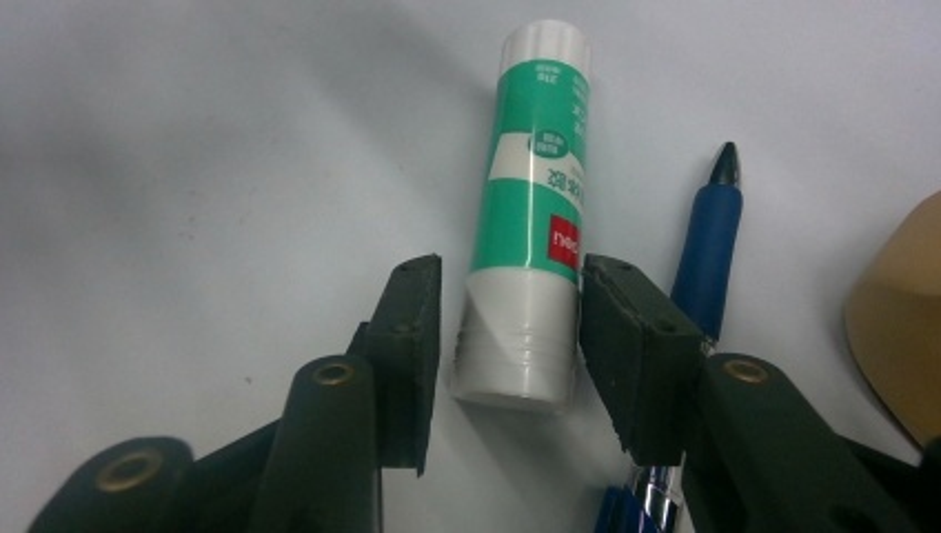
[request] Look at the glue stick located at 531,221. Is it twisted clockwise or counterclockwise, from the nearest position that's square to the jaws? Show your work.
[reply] Ends: upper 551,20; lower 512,408
Axis, lower to upper (right, down, forward): [0.14, -0.93, 0.35]
Fingers: [-0.01, -0.31, 0.95]
Result: clockwise
